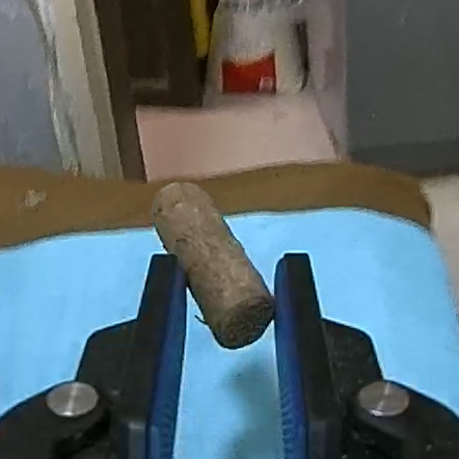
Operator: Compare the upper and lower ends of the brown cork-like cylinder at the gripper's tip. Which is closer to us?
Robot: Lower
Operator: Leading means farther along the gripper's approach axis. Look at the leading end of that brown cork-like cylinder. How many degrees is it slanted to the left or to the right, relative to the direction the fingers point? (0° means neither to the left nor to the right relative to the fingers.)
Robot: Left by 29 deg
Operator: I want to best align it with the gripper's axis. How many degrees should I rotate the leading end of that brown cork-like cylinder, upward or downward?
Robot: Turn it down by 27 deg
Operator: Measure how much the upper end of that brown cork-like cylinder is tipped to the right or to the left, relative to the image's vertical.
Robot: Left by 31 deg
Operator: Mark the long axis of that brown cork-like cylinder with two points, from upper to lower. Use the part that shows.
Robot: 168,184 and 259,338
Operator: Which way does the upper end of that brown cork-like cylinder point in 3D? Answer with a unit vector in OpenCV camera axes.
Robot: x=-0.44, y=-0.70, z=0.56
